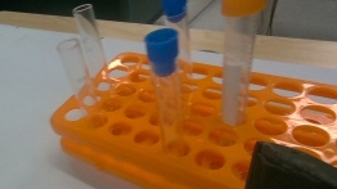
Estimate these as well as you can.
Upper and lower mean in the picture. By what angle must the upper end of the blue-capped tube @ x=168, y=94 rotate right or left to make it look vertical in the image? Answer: Turn it right by 7 degrees
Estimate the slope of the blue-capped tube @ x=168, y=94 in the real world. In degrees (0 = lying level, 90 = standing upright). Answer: 82 degrees
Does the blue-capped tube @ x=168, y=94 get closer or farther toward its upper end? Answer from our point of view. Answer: Closer
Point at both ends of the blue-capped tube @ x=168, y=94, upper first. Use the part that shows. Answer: x=160, y=29 and x=175, y=155
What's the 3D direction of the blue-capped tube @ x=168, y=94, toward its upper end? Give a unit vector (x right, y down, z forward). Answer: (-0.11, -0.76, -0.65)
